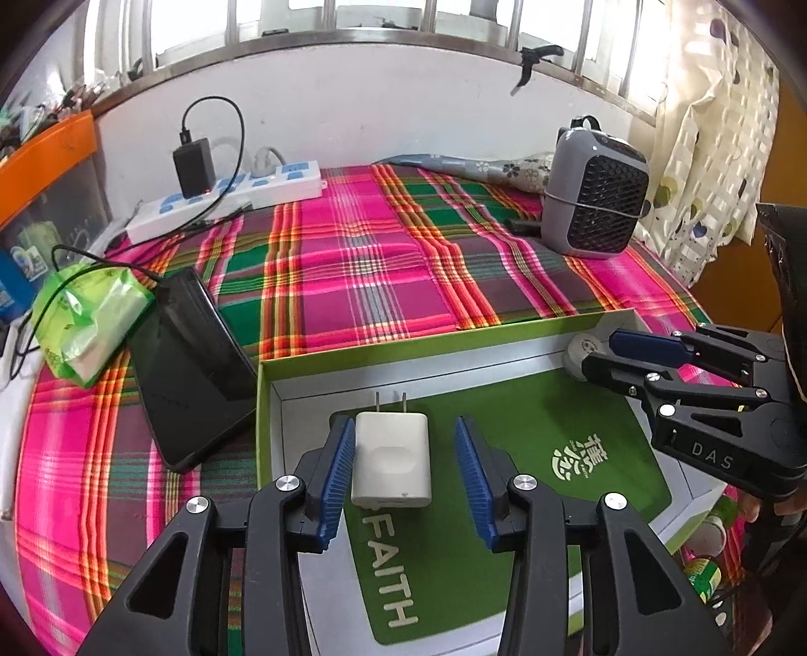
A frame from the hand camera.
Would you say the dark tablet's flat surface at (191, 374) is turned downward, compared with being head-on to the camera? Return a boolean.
false
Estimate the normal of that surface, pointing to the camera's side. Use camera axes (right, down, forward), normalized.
[0.07, -0.65, -0.75]
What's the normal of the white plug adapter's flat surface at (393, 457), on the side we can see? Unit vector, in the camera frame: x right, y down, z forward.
[0.08, -0.67, -0.74]
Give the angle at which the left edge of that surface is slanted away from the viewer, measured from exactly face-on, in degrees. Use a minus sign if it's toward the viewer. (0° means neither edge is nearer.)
-3
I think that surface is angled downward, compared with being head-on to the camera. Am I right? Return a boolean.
false
